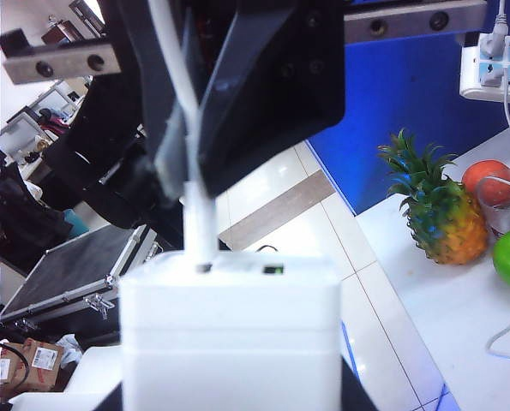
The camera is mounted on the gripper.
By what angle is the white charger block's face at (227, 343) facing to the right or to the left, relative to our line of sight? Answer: 7 deg left
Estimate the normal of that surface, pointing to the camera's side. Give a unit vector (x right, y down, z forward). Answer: x=-0.05, y=0.03, z=-1.00
